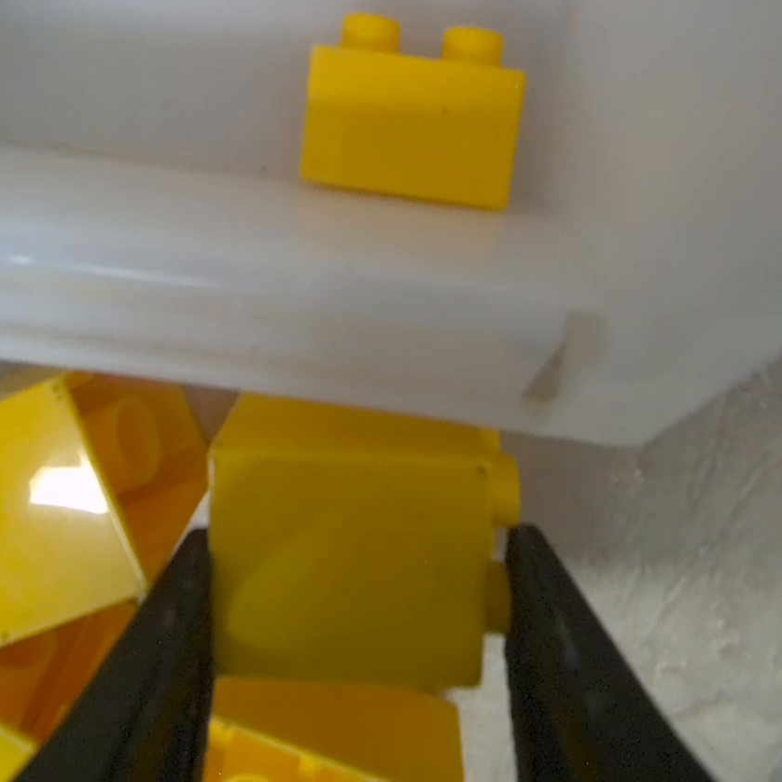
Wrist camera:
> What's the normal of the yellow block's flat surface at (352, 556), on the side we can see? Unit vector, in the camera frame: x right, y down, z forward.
(0.01, 0.27, -0.96)
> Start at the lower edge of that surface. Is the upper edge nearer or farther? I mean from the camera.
Nearer.
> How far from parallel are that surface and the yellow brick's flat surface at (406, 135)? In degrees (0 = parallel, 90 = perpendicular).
6 degrees.
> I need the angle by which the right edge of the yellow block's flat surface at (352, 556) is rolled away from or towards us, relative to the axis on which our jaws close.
2 degrees towards.
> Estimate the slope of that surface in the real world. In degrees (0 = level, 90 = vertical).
7 degrees.
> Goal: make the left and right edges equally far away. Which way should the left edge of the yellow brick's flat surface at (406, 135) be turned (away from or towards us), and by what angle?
0 degrees.
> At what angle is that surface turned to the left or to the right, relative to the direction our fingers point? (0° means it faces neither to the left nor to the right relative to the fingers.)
5 degrees left.
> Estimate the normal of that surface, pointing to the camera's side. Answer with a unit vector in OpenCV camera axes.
(-0.03, 0.36, -0.93)
